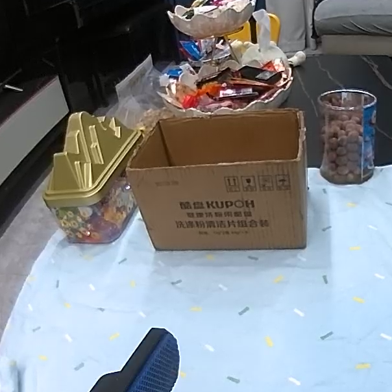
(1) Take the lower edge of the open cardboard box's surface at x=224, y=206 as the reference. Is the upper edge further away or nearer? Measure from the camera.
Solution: Nearer
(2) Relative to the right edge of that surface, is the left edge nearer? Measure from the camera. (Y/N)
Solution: N
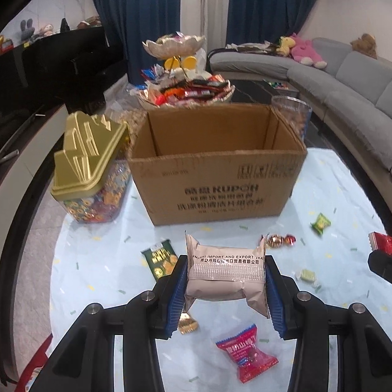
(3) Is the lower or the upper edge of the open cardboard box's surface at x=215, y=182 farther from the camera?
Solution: The lower edge
